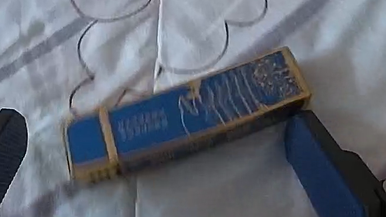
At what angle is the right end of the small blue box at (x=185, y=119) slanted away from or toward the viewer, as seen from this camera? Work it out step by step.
Ends: right (x=302, y=73); left (x=65, y=156)
Axis, left to right (right, down, forward): x=0.94, y=-0.33, z=0.08
Result: 3 degrees away

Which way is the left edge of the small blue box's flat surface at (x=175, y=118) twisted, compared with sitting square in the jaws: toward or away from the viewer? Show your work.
Normal (right, down, forward): x=-0.04, y=-0.35, z=-0.93
Line between the fingertips: x=0.99, y=-0.01, z=0.11
Result: Away

